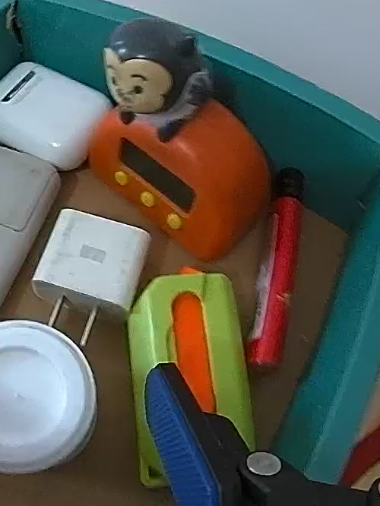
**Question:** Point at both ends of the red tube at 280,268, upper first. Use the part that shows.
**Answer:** 293,168 and 259,368

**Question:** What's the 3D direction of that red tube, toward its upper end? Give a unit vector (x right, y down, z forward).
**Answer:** [0.24, -0.87, 0.44]

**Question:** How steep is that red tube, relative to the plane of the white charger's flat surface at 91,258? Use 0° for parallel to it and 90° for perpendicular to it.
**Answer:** 2°

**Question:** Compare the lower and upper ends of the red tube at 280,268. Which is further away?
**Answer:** The upper end

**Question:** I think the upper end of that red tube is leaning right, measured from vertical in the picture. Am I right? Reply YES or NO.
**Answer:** YES

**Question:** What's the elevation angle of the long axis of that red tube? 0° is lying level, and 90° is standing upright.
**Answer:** 1°

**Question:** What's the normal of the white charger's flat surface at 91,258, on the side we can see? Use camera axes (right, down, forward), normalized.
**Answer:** [0.18, -0.43, -0.88]

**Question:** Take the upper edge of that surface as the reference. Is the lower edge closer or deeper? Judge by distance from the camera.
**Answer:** Closer

